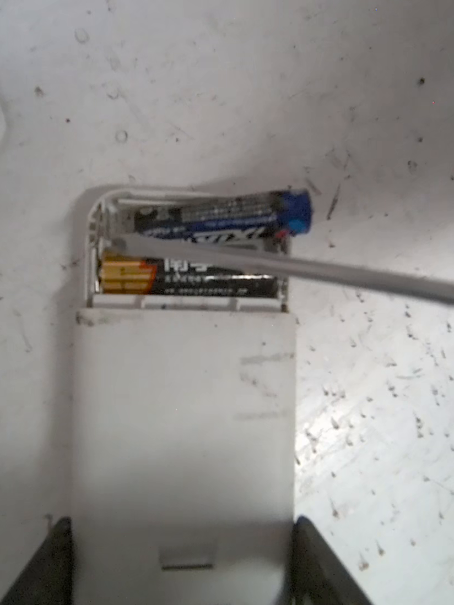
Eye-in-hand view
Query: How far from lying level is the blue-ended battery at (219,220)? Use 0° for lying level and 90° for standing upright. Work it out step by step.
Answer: Ends: right (311,215); left (132,225)
Axis, left to right (right, down, forward): (1.00, -0.03, 0.02)
Up: (0.29, -0.09, -0.95)
Result: 15°
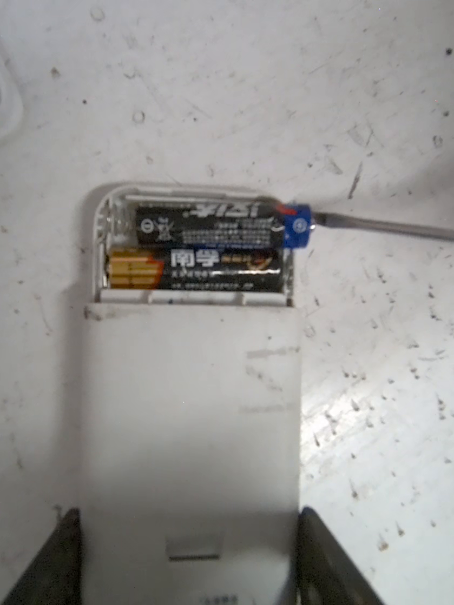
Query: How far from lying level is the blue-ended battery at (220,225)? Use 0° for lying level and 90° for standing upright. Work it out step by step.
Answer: Ends: left (132,223); right (312,227)
Axis, right to left (right, down, forward): (-0.99, -0.01, -0.16)
Up: (0.24, -0.05, -0.97)
Result: 5°
